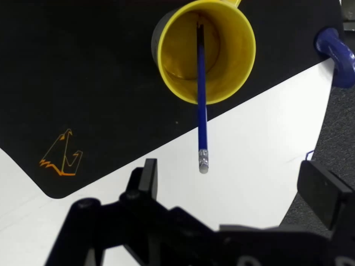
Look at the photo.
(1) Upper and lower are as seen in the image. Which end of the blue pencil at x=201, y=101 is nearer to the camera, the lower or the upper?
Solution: lower
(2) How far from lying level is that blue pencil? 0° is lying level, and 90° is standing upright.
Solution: 51°
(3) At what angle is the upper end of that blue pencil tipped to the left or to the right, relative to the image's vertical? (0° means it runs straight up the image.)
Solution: 1° left
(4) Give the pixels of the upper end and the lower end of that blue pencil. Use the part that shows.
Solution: x=200, y=23 and x=203, y=173
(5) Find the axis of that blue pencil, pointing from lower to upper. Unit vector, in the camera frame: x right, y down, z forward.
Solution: (0.03, -0.87, 0.48)
